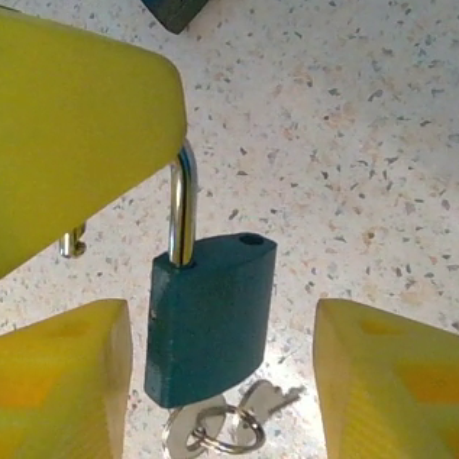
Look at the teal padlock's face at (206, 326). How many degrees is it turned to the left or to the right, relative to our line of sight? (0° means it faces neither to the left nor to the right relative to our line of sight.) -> To the right by 19 deg.
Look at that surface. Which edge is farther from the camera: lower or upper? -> The lower edge.
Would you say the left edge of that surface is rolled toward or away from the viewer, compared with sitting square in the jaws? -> Toward the viewer.
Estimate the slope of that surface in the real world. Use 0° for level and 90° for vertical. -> 53 deg.
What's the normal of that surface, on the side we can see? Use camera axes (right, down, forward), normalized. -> x=0.31, y=0.38, z=-0.87
